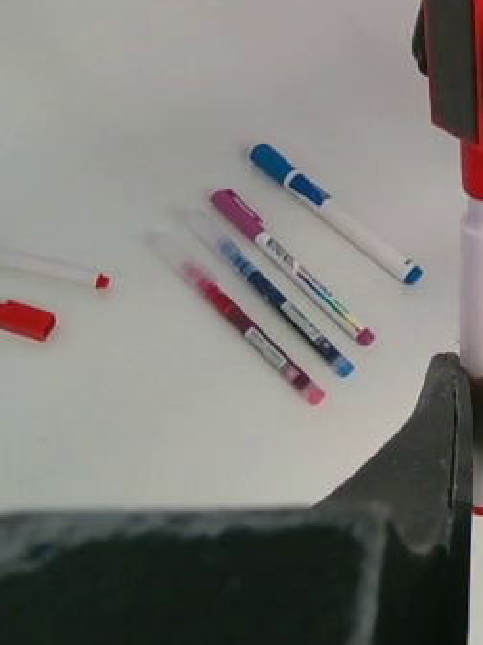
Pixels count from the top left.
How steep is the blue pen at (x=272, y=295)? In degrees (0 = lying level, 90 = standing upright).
3°
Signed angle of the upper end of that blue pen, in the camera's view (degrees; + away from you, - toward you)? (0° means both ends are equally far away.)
24
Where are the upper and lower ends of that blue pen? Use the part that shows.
(x=189, y=212) and (x=350, y=373)
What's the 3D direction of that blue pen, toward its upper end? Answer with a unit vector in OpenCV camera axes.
[-0.62, -0.67, 0.41]
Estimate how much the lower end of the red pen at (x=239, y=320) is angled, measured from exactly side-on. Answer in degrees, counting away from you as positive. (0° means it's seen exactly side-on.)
-25
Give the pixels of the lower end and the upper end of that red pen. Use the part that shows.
(x=320, y=401) and (x=154, y=234)
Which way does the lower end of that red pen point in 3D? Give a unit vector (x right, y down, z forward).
[0.63, 0.66, -0.41]
